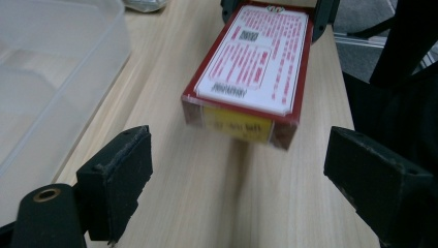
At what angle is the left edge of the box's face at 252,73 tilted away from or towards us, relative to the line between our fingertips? Away by 1°
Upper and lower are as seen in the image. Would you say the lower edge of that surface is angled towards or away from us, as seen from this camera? Towards
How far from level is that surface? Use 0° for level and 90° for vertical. 4°
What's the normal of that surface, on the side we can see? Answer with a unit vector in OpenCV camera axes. [-0.02, -0.59, -0.81]
